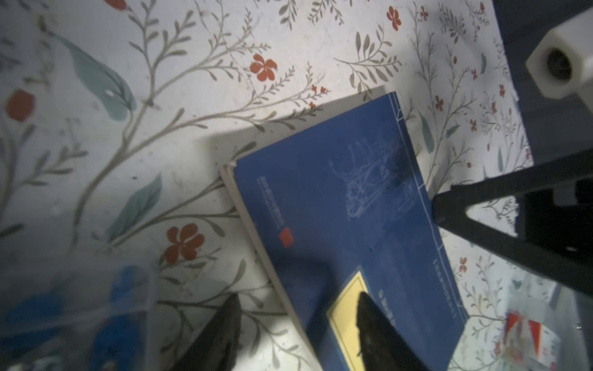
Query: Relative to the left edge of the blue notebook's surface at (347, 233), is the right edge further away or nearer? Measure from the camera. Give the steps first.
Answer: Normal (right, down, forward): [0.52, -0.09, -0.85]
Result: Further away
